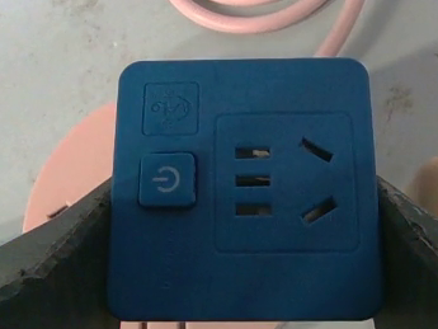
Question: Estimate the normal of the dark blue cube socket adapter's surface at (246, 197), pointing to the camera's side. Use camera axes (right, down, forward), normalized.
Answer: [-0.09, -0.23, -0.97]

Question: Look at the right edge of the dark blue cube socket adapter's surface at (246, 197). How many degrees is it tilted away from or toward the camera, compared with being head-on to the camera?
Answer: Toward by 2 degrees

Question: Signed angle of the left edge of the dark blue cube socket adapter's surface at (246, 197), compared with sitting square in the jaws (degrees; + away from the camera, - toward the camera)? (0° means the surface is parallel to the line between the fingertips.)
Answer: 1

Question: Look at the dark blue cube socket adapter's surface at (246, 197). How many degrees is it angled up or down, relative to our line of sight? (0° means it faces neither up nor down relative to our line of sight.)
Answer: Up by 10 degrees

